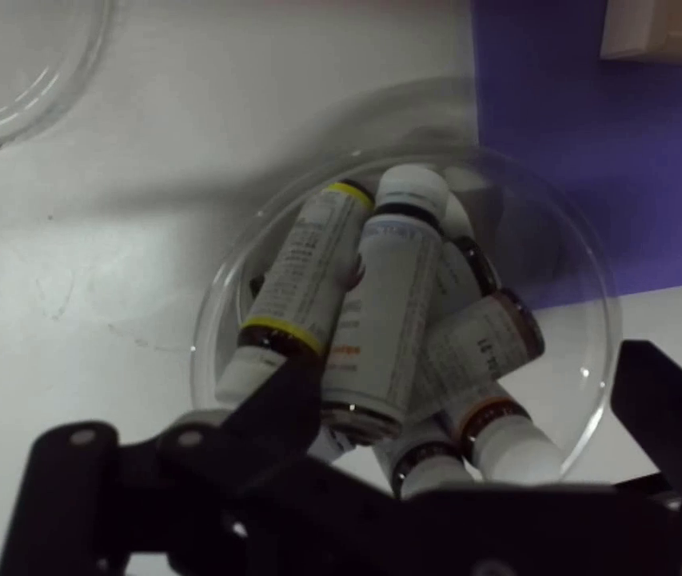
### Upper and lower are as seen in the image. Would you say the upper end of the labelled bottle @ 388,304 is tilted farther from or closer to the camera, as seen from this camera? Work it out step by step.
Ends: upper 421,166; lower 355,443
Axis, lower to upper (right, down, forward): [0.24, -0.85, 0.46]
Result: farther from the camera

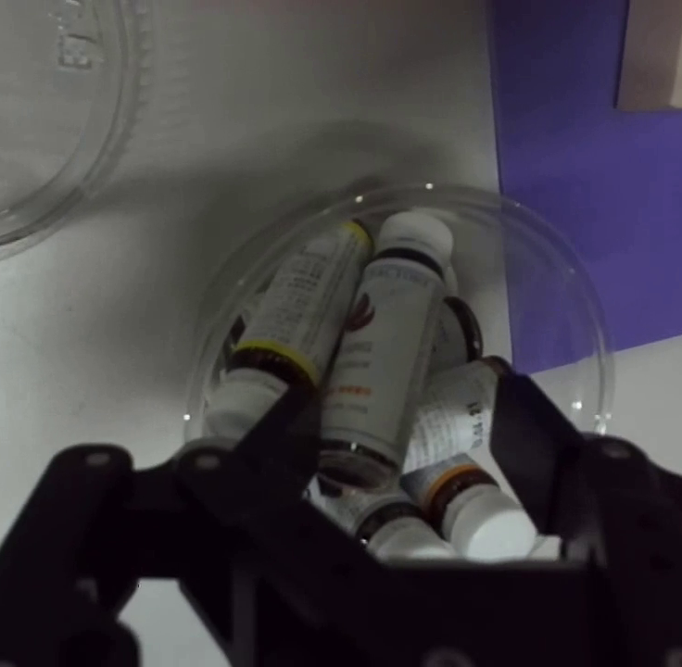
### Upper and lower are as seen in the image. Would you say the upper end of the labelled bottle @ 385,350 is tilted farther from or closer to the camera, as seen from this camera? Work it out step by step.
Ends: upper 422,212; lower 349,487
Axis, lower to upper (right, down, forward): [0.24, -0.77, 0.59]
Result: farther from the camera

